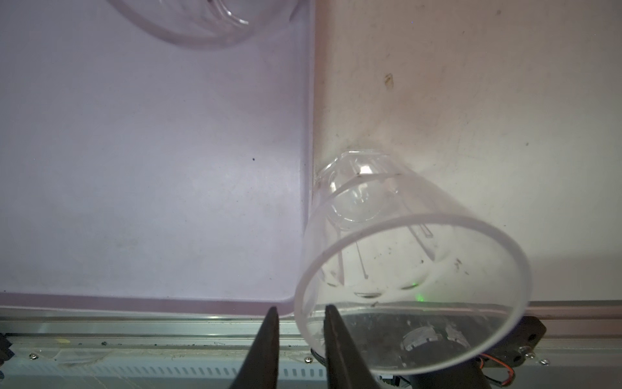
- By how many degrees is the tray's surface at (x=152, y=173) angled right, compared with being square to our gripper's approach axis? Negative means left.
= -2
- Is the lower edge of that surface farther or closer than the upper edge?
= Farther
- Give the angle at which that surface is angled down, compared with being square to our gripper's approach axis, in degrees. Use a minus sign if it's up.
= 1
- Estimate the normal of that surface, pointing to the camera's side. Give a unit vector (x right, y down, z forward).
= (-0.01, 0.46, -0.89)
